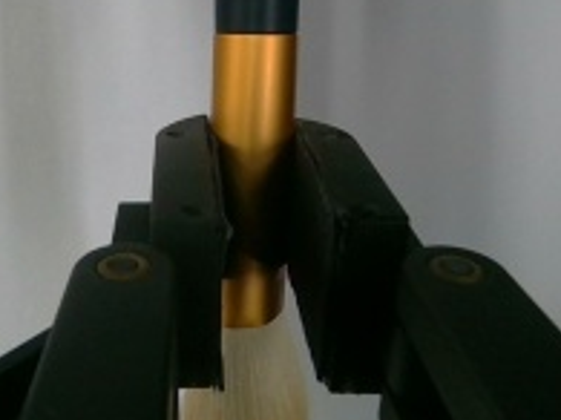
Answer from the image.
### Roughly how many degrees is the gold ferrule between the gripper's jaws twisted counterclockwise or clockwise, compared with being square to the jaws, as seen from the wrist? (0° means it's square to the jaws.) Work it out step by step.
Ends: lower (258, 327); upper (253, 35)
Axis, upper to lower (right, down, forward): x=-0.01, y=0.84, z=0.54
Fingers: x=-0.14, y=-0.36, z=0.92
Result: 4 degrees counterclockwise

